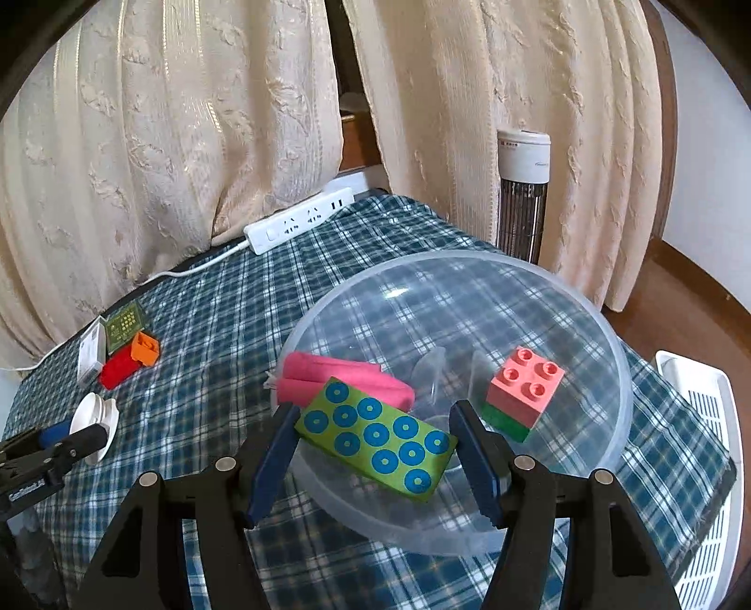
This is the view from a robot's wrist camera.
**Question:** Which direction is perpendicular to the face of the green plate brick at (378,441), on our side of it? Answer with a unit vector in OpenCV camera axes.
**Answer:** (-0.02, -0.70, -0.72)

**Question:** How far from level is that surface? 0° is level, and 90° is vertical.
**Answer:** 11 degrees

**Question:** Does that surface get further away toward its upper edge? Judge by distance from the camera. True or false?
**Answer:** true

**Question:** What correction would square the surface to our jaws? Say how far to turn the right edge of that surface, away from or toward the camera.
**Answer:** turn it away from the camera by 1 degree

